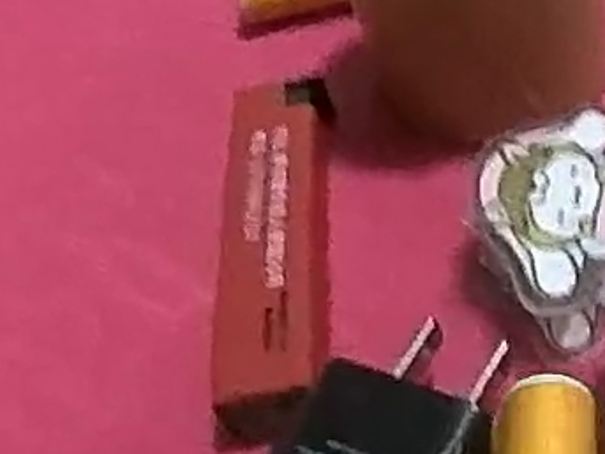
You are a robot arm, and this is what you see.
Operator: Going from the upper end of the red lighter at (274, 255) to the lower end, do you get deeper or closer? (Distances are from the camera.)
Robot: closer
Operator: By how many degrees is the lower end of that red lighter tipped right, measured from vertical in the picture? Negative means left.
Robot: -4
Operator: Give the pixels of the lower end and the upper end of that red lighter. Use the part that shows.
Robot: (264, 436) and (288, 76)
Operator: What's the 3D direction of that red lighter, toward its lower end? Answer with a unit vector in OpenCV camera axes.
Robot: x=-0.03, y=0.70, z=-0.71
